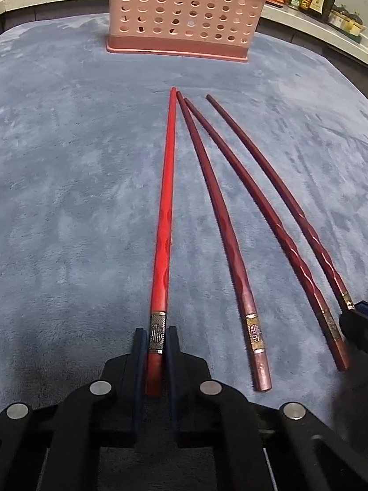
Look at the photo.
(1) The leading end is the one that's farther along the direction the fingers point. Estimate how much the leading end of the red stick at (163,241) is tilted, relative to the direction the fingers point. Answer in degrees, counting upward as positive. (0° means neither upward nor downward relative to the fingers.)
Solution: 50
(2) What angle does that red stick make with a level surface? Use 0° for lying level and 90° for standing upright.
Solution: 0°
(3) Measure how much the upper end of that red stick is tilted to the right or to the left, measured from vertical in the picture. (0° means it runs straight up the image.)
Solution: right by 4°
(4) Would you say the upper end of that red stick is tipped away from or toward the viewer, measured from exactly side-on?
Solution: away
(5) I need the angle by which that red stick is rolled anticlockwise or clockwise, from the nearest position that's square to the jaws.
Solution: clockwise by 5°
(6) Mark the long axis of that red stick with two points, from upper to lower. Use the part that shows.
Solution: (173,87) and (152,395)
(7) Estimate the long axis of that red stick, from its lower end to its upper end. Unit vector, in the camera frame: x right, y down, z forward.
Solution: x=0.03, y=-0.87, z=0.49
